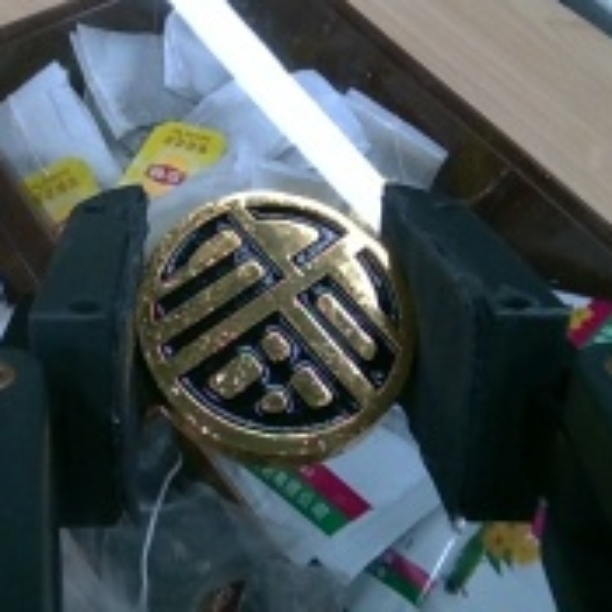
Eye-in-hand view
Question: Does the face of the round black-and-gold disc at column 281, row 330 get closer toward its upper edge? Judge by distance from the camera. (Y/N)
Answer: N

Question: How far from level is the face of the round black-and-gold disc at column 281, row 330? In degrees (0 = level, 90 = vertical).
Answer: 7°

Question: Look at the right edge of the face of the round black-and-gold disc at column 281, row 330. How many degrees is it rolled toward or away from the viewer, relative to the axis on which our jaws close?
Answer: 1° toward the viewer

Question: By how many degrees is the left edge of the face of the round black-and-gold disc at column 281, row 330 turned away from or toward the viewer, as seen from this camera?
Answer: 6° toward the viewer

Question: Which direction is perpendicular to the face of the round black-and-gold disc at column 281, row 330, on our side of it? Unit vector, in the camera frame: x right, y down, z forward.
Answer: (0.12, -0.38, -0.92)

